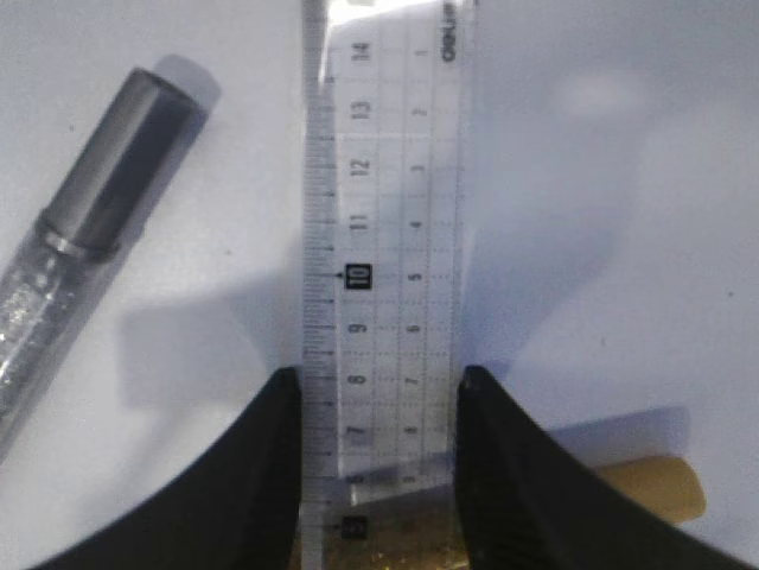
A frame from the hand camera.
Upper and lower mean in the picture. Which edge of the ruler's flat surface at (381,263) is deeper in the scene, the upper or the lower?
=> The lower edge.
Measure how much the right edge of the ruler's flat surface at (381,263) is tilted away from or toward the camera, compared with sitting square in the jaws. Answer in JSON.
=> {"direction": "away", "degrees": 1}
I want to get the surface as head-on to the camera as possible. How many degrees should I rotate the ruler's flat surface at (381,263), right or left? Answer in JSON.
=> {"turn": "left", "degrees": 3}
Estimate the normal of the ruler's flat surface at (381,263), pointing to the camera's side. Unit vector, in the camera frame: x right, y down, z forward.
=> x=0.05, y=0.25, z=-0.97
